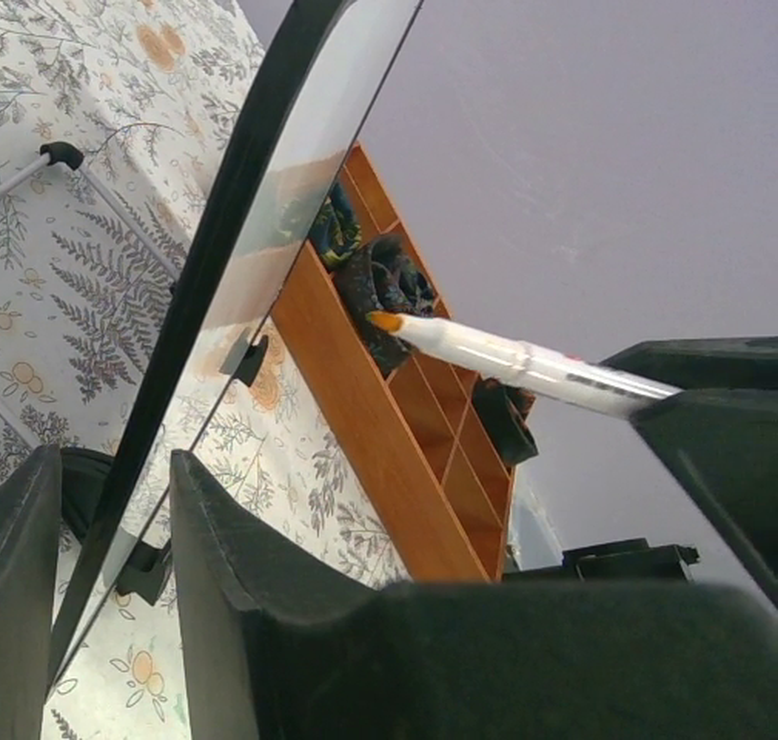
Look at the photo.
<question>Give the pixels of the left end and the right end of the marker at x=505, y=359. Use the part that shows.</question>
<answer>x=369, y=314 and x=669, y=412</answer>
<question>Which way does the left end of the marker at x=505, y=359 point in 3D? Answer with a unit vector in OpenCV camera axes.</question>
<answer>[-0.85, -0.28, -0.45]</answer>
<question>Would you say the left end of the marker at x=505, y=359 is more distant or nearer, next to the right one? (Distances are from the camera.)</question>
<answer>Nearer</answer>
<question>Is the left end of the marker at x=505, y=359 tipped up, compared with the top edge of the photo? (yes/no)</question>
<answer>Yes</answer>
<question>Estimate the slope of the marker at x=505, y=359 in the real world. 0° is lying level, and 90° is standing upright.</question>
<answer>30 deg</answer>
